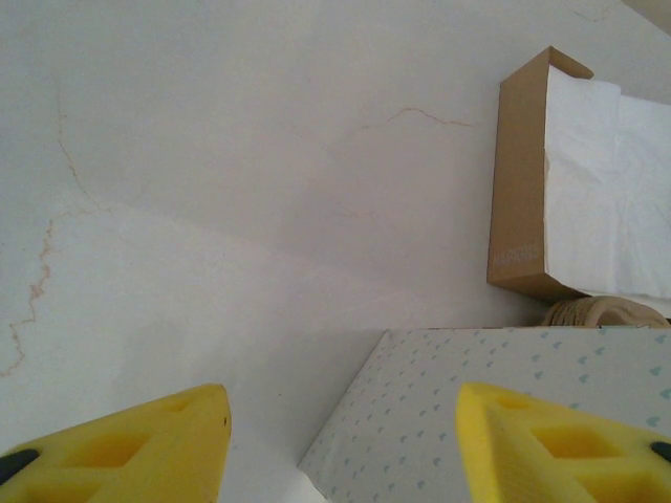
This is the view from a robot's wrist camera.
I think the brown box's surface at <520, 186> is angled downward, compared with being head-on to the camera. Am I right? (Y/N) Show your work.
Normal (right, down, forward): x=-0.91, y=-0.25, z=-0.32
Result: N

